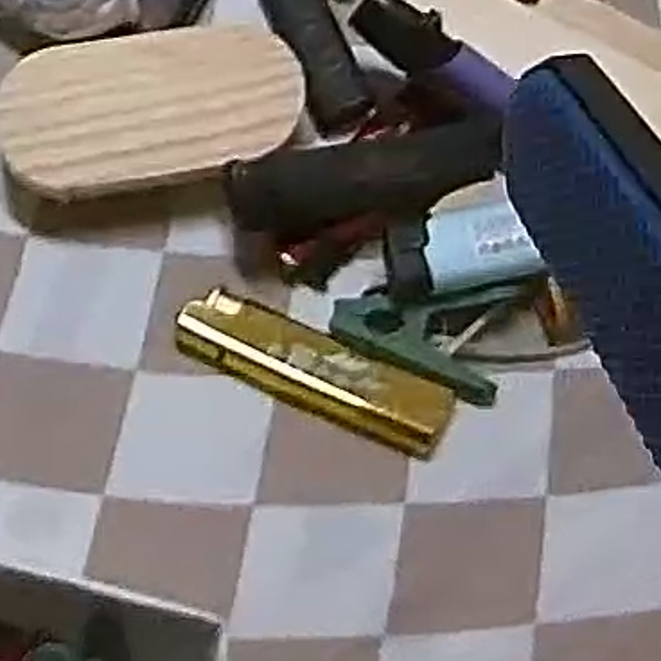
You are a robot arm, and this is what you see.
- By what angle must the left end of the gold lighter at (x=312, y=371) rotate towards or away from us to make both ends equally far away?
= turn it 4° towards us
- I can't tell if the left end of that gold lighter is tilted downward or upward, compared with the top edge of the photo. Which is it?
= up
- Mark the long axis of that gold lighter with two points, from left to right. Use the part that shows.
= (x=182, y=307) and (x=445, y=430)
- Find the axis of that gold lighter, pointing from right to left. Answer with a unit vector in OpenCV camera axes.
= [-0.89, -0.45, 0.08]
